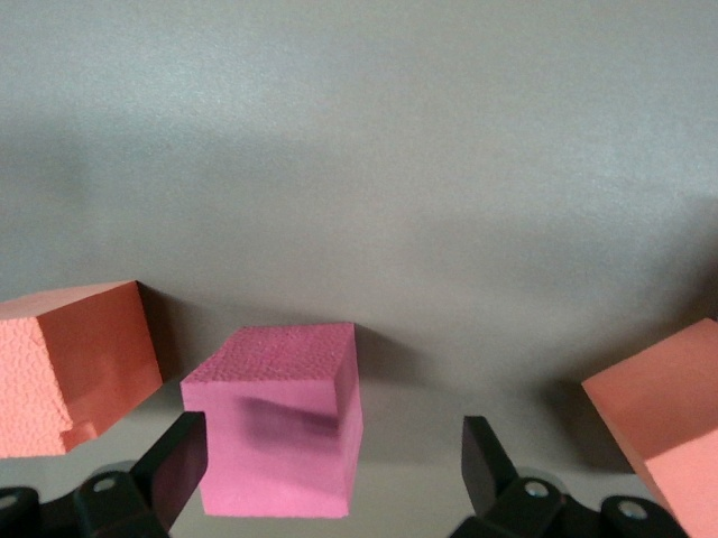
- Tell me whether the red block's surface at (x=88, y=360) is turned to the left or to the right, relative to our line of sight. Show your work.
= Normal (right, down, forward): x=0.98, y=-0.13, z=-0.13
Result: To the right
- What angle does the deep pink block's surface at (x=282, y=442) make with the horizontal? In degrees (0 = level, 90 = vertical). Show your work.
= Normal (right, down, forward): x=-0.10, y=0.19, z=-0.98
Up: x=-0.12, y=0.22, z=-0.97
Result: 2°
